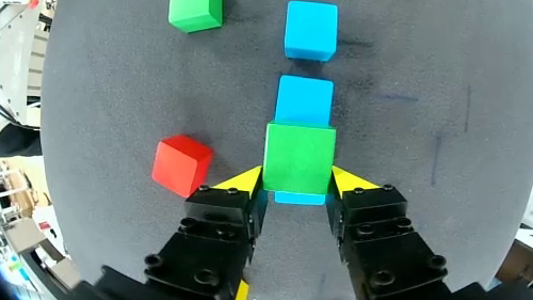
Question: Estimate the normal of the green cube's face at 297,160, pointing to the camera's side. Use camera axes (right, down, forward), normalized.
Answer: x=-0.14, y=0.21, z=-0.97

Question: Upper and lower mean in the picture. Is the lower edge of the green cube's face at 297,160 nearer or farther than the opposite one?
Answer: Farther

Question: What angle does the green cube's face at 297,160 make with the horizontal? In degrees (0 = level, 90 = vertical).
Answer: 1°

